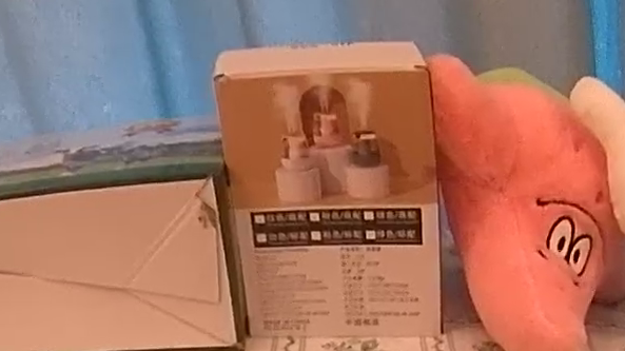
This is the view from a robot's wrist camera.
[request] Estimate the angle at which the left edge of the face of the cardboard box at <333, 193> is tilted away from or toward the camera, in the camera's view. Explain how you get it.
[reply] Normal (right, down, forward): (-0.02, 0.26, -0.97)
Result: 0°
